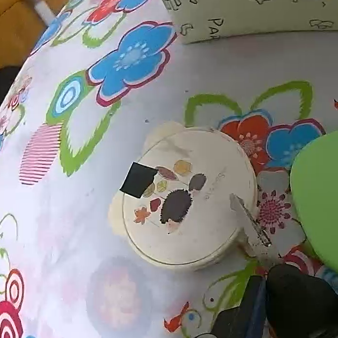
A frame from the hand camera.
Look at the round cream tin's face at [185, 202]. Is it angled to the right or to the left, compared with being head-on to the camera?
to the left
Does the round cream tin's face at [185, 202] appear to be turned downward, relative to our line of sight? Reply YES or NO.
NO
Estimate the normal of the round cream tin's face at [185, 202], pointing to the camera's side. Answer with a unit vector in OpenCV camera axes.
[-0.44, -0.42, -0.79]
